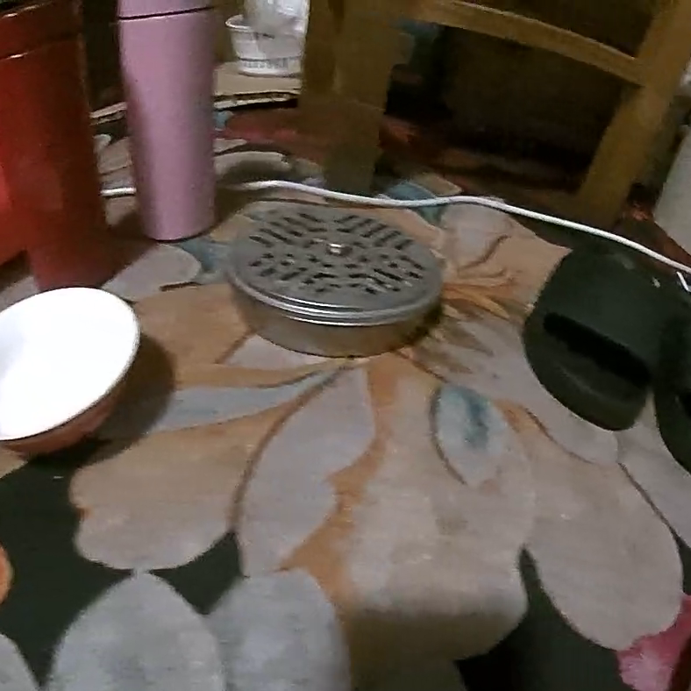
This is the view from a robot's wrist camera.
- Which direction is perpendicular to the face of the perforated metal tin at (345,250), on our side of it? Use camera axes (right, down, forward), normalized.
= (0.12, -0.75, -0.65)
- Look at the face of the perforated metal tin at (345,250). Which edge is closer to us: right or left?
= The left edge
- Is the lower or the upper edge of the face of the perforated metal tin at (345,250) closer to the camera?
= The lower edge
